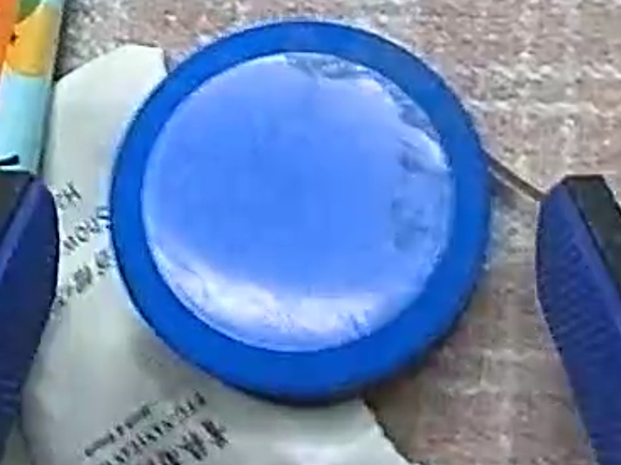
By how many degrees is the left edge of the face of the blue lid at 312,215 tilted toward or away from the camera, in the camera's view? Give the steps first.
Normal (right, down, forward): x=-0.21, y=0.02, z=-0.98
Result: 12 degrees away
